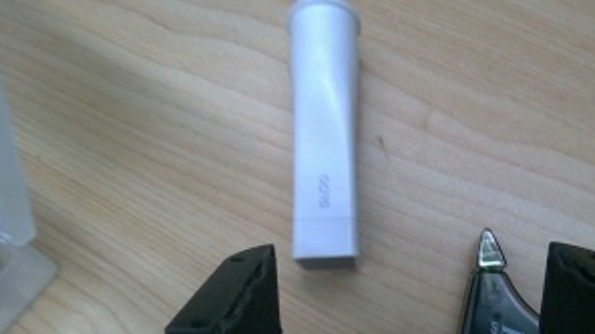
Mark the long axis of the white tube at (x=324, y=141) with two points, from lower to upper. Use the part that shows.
(x=327, y=265) and (x=322, y=0)
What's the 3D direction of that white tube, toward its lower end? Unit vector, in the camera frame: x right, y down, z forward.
(-0.01, 0.91, -0.41)
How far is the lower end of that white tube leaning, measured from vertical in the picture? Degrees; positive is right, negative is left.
1
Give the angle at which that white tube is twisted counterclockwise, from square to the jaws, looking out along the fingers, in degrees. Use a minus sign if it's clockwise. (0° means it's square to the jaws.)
3
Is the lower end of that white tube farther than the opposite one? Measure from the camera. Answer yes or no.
no
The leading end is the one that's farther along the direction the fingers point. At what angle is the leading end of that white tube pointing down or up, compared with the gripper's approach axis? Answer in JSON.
{"direction": "up", "degrees": 59}
